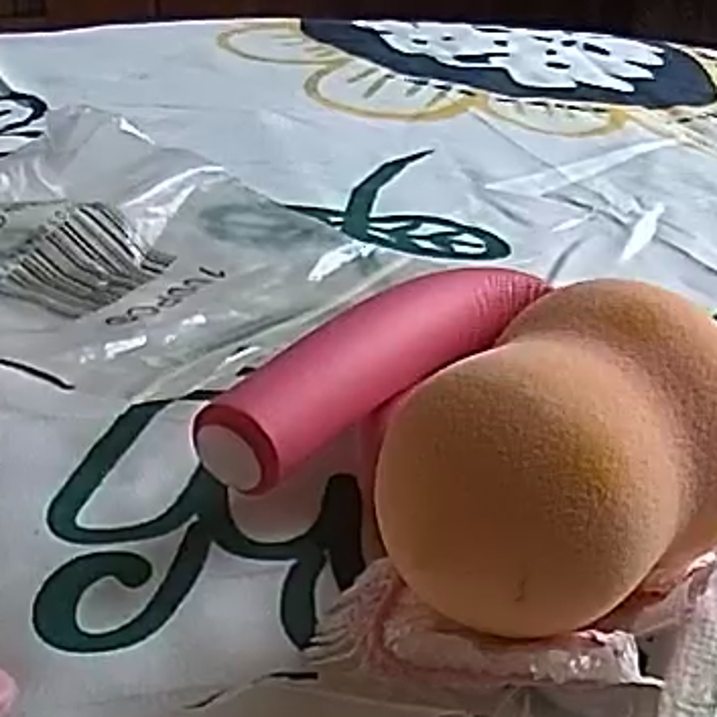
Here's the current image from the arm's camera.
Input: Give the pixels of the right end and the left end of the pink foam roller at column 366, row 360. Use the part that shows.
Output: column 535, row 264 and column 201, row 462
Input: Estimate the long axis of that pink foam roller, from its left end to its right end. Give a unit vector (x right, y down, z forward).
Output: (0.60, -0.37, 0.71)
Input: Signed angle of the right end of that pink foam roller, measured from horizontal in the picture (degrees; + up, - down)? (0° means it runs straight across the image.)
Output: 31
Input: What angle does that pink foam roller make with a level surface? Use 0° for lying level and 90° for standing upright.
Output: 2°
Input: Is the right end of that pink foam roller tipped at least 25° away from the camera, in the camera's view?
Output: Yes
